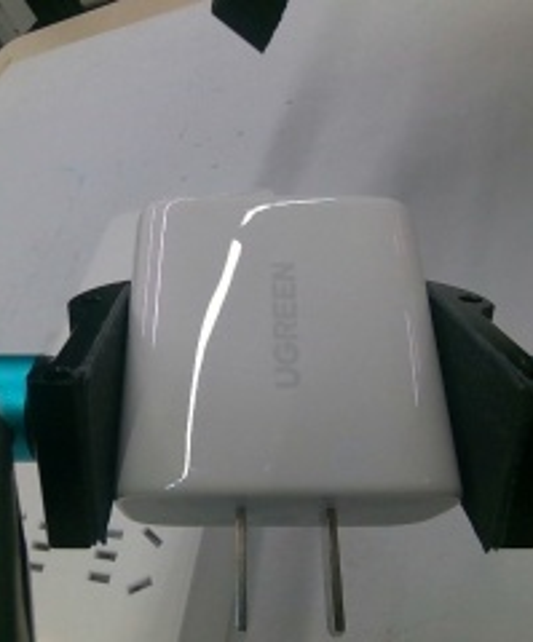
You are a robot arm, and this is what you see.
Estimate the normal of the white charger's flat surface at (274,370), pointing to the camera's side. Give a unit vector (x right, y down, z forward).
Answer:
x=0.05, y=-0.44, z=-0.89
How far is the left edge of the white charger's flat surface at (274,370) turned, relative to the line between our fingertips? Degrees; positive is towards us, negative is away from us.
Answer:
-1
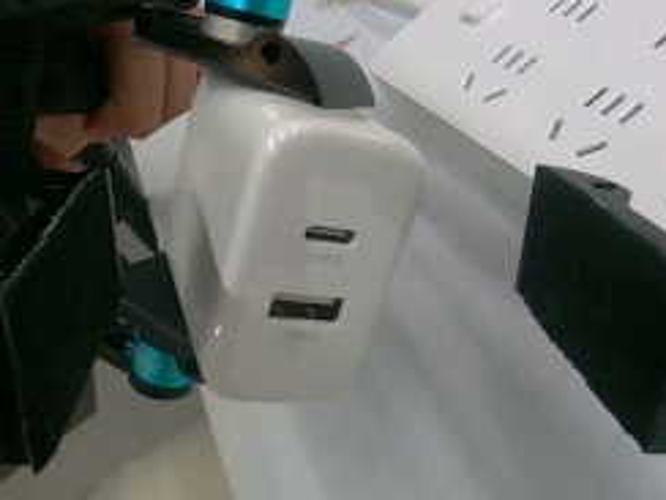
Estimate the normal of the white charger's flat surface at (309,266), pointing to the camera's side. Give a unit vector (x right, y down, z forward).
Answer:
x=0.28, y=0.41, z=-0.87
